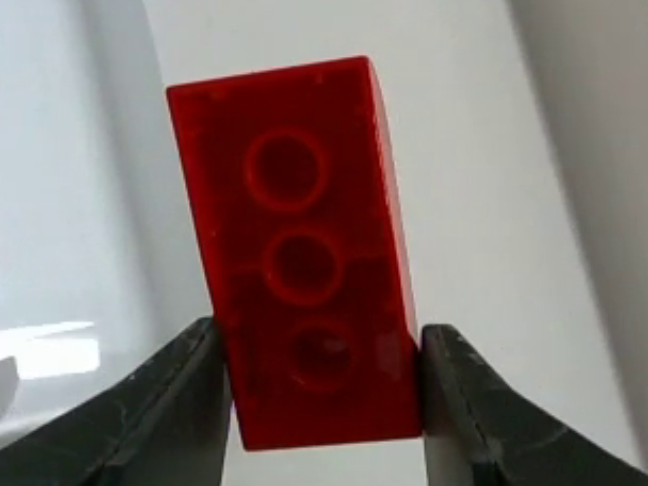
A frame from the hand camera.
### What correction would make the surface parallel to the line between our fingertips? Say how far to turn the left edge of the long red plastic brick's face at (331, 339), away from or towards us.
Turn it towards us by 4 degrees

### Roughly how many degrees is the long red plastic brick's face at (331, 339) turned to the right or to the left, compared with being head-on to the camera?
To the left by 7 degrees

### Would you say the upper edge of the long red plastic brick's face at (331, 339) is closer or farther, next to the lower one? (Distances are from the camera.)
Closer

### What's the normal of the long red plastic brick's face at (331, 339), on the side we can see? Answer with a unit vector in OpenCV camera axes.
[-0.13, 0.28, -0.95]

